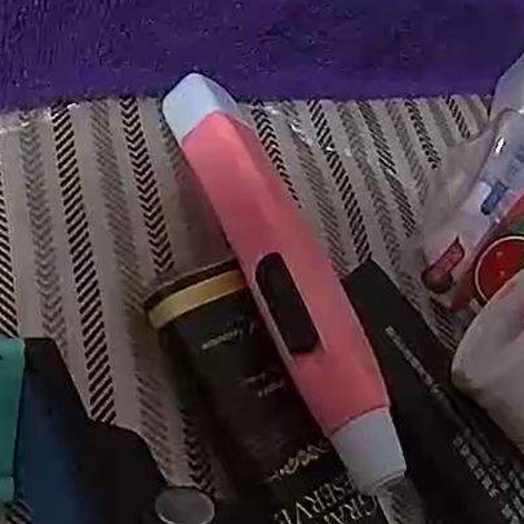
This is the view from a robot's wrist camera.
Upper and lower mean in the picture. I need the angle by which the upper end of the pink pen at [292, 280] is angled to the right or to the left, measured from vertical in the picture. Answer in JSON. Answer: {"direction": "left", "degrees": 26}
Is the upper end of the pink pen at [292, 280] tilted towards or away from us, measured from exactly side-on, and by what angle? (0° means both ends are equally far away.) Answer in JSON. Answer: {"direction": "away", "degrees": 23}
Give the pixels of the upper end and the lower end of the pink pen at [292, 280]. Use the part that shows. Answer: [184, 79] and [383, 488]
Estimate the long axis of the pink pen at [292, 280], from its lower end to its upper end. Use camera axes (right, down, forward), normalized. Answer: (-0.42, -0.82, 0.39)
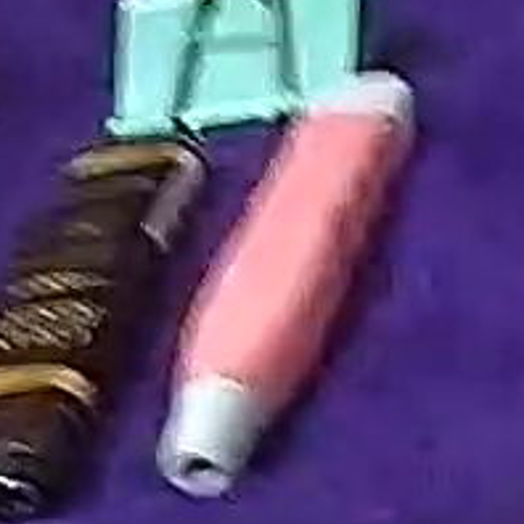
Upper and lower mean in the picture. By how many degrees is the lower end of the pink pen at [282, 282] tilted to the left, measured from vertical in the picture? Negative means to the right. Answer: 26
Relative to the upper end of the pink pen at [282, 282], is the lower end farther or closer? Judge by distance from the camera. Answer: closer
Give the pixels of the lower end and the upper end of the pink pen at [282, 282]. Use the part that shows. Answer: [189, 494] and [389, 76]
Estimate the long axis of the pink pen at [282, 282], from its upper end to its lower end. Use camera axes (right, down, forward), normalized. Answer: (-0.27, 0.59, -0.76)
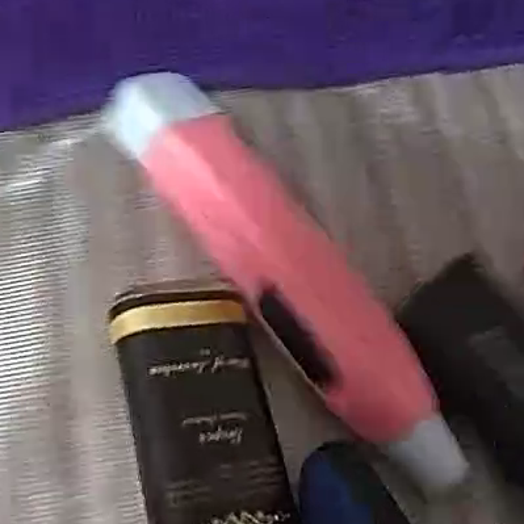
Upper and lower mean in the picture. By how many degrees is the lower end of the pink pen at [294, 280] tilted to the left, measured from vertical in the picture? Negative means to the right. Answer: -39
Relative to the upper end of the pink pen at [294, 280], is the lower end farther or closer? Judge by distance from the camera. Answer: closer
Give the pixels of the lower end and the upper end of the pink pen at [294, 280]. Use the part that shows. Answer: [454, 486] and [124, 80]
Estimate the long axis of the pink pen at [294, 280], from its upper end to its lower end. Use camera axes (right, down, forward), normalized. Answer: (0.60, 0.73, -0.33)
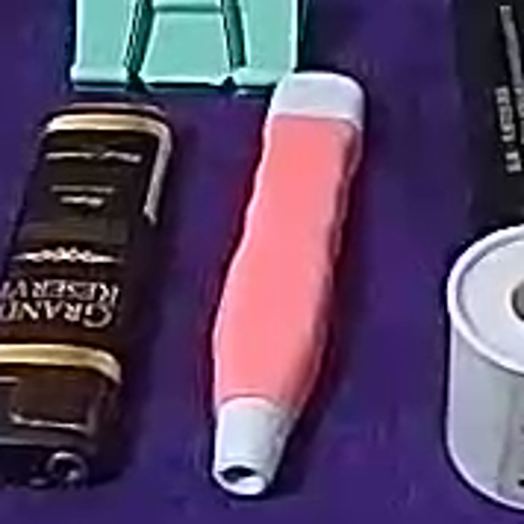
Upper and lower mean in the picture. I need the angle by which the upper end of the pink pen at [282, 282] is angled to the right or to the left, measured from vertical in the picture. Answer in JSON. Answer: {"direction": "right", "degrees": 12}
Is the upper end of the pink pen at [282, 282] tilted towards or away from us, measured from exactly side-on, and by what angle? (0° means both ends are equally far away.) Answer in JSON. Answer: {"direction": "away", "degrees": 43}
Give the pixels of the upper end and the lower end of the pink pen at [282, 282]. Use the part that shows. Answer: [329, 71] and [236, 494]
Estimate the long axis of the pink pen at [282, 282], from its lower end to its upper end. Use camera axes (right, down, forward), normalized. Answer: (0.16, -0.71, 0.68)
